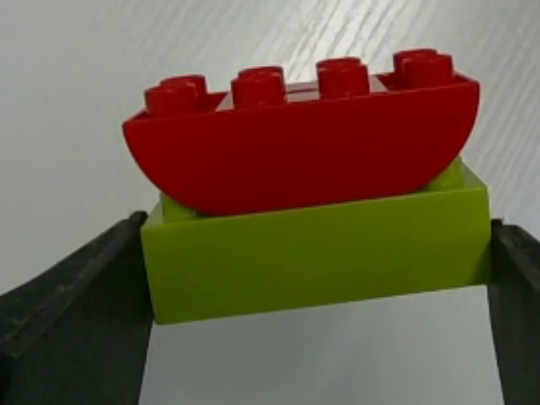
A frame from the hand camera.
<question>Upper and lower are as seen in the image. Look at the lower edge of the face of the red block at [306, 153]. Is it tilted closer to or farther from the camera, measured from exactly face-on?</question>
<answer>Farther from the camera</answer>
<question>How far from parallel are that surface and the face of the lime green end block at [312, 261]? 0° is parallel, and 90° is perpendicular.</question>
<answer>2 deg</answer>
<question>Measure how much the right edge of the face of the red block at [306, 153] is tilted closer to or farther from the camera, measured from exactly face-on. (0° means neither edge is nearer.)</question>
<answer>Closer to the camera by 1 deg</answer>
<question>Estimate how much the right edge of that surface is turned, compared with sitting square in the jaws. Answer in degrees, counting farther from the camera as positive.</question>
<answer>2</answer>
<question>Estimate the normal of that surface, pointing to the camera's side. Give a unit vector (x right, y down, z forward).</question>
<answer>[-0.06, 0.29, -0.95]</answer>
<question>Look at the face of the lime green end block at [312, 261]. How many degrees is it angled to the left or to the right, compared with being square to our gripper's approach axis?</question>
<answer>To the right by 6 deg</answer>
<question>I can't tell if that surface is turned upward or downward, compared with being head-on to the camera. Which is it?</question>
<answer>Downward</answer>
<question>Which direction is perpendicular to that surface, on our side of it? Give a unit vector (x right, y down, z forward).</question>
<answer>[-0.03, 0.29, -0.96]</answer>
